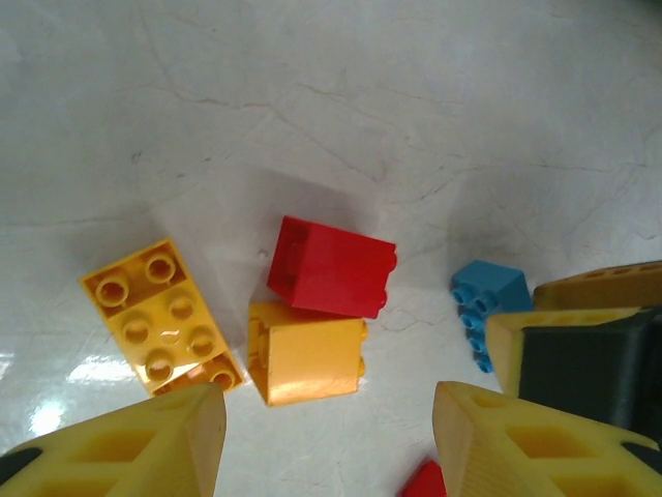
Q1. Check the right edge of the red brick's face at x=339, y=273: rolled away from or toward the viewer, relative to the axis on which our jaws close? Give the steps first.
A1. Normal (right, down, forward): [0.41, 0.14, -0.90]
Line between the fingertips: [1.00, -0.01, 0.01]
Result: Away

